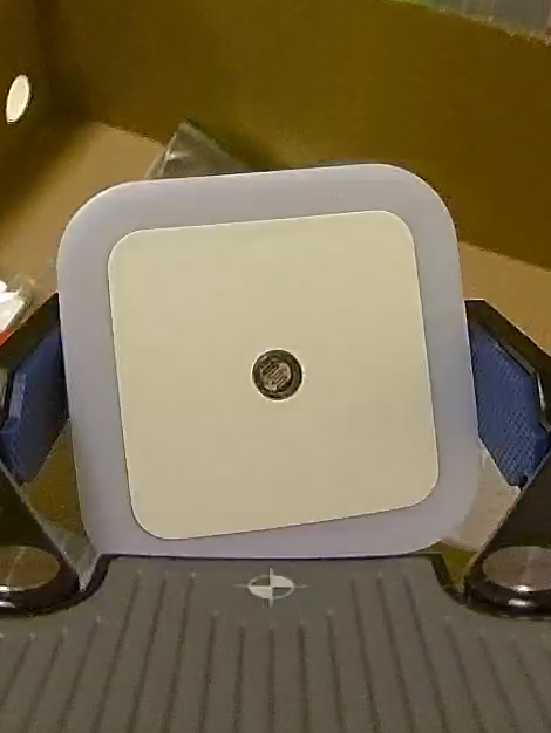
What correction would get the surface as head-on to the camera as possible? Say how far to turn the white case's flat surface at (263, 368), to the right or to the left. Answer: turn it 7 deg to the left
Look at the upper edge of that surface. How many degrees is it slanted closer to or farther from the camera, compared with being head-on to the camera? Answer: 0 deg
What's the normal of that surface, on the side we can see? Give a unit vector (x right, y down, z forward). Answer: x=0.13, y=0.01, z=-0.99
